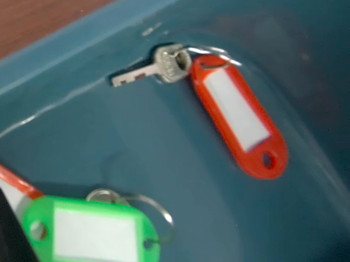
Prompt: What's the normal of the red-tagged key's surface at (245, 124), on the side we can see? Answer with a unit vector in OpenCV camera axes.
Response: [0.56, 0.03, -0.83]

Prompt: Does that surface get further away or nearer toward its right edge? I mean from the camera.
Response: further away

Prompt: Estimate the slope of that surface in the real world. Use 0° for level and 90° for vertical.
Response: 6°

